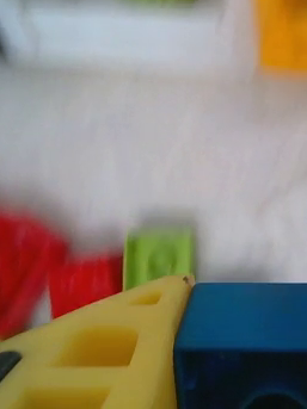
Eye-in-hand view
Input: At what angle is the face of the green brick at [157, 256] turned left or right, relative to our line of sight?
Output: 20° left
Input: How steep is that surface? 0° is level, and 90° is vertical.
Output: 3°
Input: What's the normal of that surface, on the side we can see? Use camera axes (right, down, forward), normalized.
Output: (-0.35, 0.02, -0.94)
